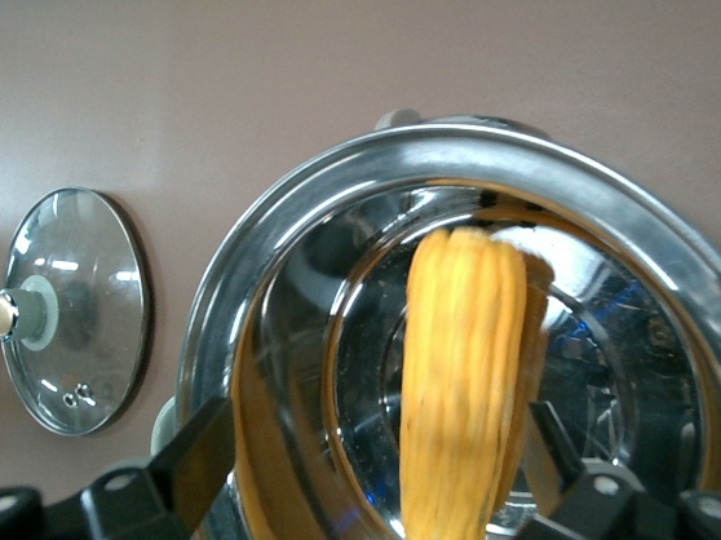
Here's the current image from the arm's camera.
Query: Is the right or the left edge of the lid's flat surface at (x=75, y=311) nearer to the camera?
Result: right
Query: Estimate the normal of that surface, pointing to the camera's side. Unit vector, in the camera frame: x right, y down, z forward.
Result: (-0.51, 0.03, -0.86)
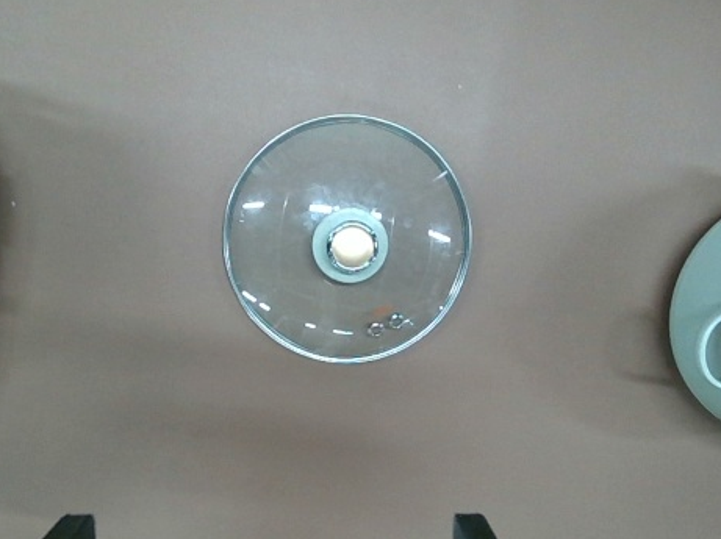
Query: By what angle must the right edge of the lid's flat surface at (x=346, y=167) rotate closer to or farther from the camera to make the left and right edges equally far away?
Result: turn it 4° closer to the camera
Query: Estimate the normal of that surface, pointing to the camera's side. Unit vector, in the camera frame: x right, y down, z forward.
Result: (0.09, 0.10, -0.99)
